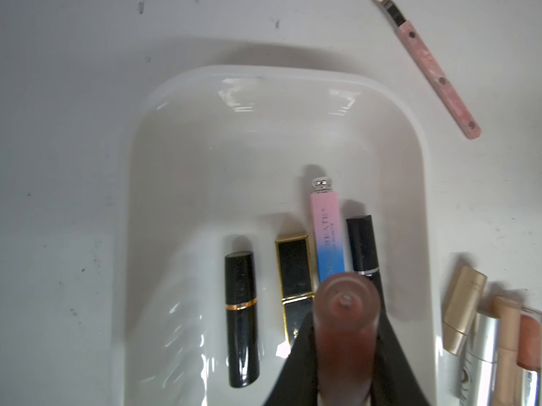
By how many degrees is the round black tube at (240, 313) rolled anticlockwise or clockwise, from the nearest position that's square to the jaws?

anticlockwise by 4°

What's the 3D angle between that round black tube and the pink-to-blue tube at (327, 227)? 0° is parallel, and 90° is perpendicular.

4°

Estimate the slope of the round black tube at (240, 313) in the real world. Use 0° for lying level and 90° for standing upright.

1°

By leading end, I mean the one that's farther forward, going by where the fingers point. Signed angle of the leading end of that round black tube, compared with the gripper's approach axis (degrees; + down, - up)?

-59

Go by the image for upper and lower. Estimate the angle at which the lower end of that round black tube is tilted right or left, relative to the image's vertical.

right by 2°

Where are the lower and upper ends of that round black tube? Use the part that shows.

(242, 387) and (238, 251)

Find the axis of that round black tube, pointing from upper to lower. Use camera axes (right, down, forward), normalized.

x=0.05, y=1.00, z=-0.02

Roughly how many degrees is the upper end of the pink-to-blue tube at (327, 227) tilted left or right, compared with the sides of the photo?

left by 7°

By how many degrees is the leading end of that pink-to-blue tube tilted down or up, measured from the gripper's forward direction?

up by 58°

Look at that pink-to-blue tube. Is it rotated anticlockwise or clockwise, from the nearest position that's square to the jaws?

anticlockwise

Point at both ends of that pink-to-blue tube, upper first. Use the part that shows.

(321, 177) and (334, 280)

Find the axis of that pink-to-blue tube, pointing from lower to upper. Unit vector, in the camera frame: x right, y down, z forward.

x=-0.12, y=-0.99, z=0.05

